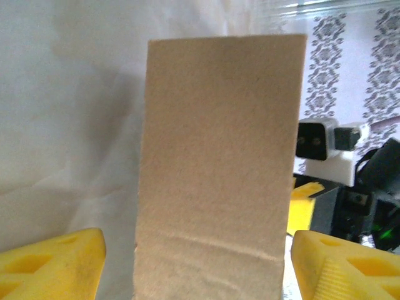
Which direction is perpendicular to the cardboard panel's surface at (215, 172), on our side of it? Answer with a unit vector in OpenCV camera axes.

(-0.27, 0.10, -0.96)

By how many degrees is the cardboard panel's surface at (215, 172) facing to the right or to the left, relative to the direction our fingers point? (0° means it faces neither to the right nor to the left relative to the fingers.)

17° left

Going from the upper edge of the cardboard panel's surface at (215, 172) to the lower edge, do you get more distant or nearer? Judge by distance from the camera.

more distant

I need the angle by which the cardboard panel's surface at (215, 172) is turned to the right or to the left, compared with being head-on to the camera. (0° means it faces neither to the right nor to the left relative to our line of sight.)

12° left

